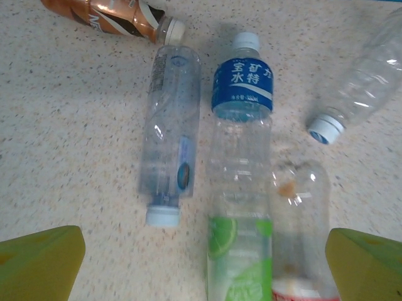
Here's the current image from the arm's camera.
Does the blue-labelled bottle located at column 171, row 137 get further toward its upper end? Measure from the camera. Yes
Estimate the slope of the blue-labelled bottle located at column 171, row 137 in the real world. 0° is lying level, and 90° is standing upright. 3 degrees
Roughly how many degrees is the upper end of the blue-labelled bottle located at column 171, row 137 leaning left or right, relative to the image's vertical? 4 degrees right
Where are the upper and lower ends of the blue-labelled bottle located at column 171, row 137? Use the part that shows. column 177, row 45 and column 165, row 226
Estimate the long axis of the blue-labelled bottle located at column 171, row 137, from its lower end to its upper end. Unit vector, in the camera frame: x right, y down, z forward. (0.05, -0.99, 0.16)
